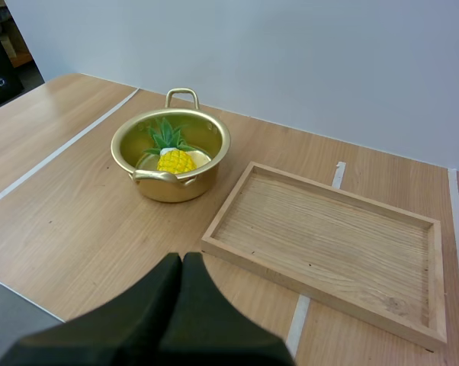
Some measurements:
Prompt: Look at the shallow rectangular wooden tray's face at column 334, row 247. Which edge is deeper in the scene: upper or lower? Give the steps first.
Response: Normal (right, down, forward): x=0.02, y=-0.70, z=-0.72
Result: the upper edge

